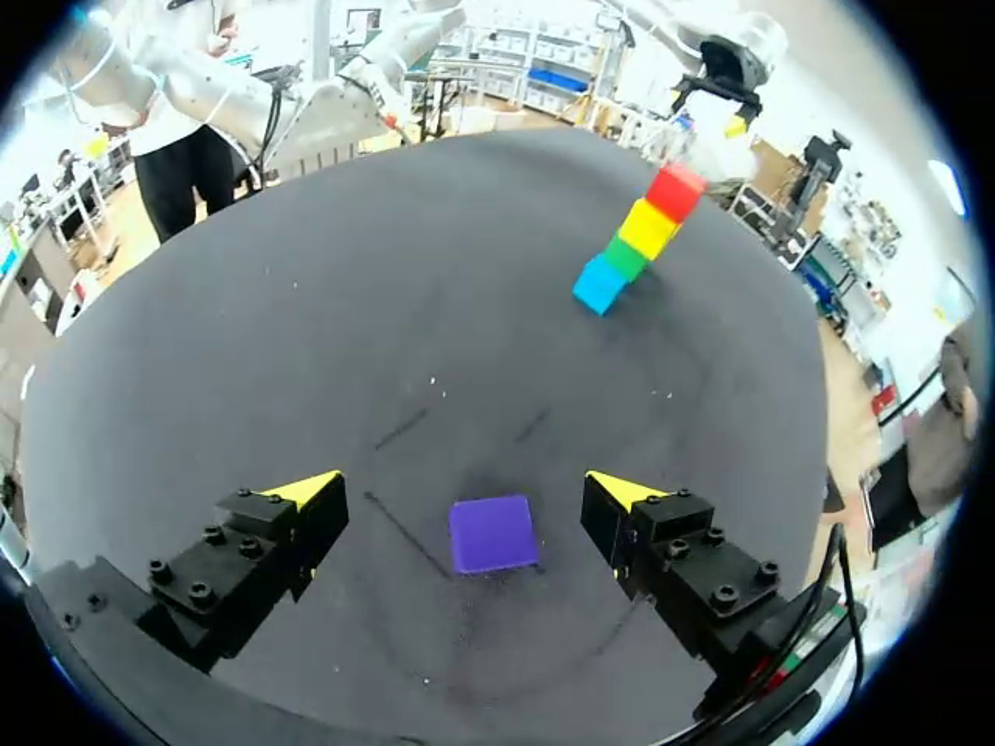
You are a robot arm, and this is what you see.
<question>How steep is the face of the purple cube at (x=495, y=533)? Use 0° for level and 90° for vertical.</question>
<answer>5°</answer>
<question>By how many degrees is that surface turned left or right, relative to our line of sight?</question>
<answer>7° right</answer>
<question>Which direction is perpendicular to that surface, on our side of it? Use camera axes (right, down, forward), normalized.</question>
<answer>x=0.12, y=-0.58, z=-0.81</answer>
